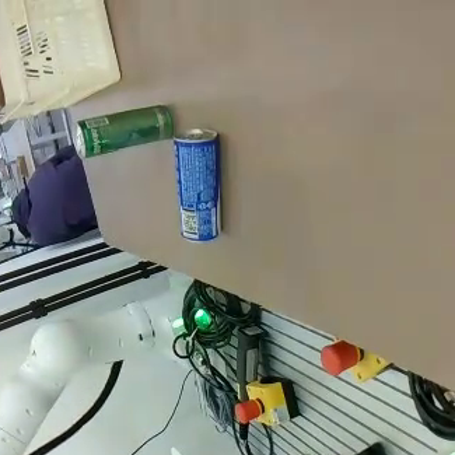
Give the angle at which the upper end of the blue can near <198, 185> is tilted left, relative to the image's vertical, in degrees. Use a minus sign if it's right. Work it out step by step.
Ends: upper <196, 129>; lower <200, 241>
Result: 2
